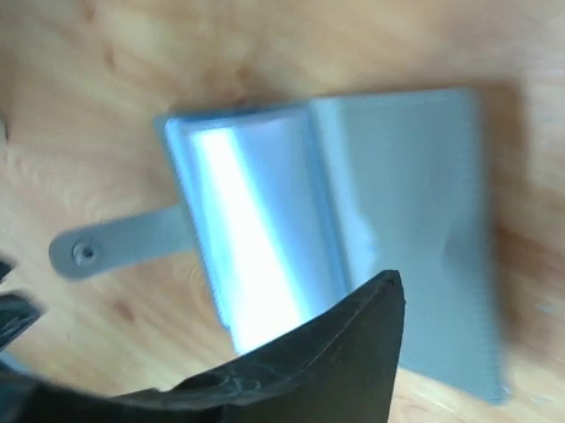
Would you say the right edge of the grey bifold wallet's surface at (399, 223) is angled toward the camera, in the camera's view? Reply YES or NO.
YES
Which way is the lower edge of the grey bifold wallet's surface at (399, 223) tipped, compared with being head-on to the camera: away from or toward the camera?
away from the camera
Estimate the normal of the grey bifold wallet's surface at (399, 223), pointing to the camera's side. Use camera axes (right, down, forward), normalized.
(-0.71, 0.25, -0.65)
